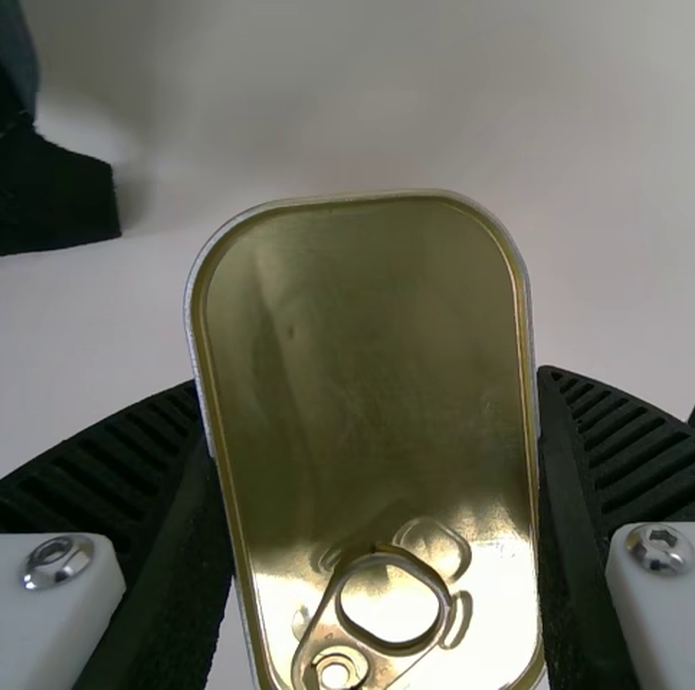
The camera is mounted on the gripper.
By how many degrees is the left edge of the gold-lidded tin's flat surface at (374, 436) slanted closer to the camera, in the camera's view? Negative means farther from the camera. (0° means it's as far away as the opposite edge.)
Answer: 0
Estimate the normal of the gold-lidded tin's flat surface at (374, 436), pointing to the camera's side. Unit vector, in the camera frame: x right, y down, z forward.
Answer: (-0.05, 0.06, -1.00)
